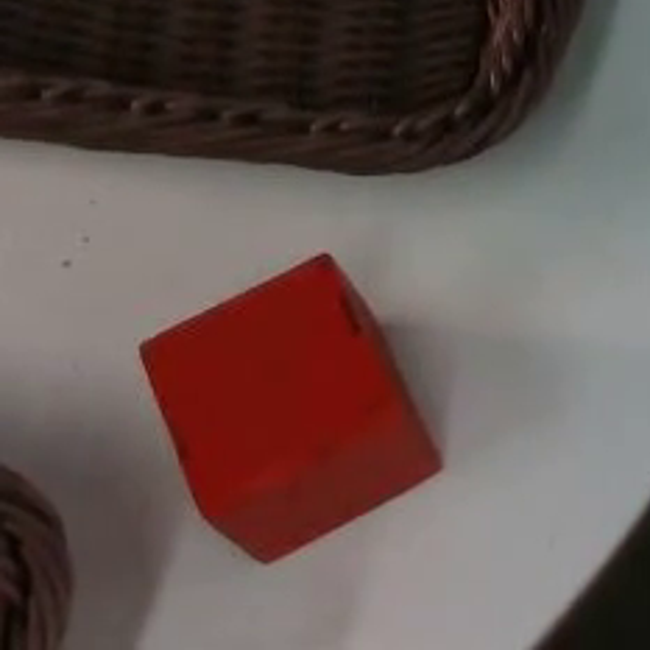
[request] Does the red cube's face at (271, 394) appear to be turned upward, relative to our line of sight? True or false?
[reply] true
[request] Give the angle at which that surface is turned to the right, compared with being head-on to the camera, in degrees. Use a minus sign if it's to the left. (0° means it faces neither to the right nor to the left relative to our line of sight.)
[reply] -19
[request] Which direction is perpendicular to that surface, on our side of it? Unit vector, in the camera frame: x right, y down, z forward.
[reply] x=-0.28, y=-0.36, z=-0.89
